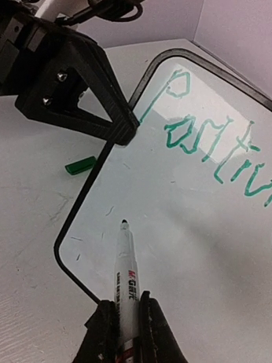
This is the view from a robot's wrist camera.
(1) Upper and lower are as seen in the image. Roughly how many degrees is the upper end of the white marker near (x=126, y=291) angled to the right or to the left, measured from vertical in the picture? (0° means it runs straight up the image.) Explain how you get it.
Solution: Ends: upper (x=124, y=220); lower (x=129, y=362)
Result: 2° left
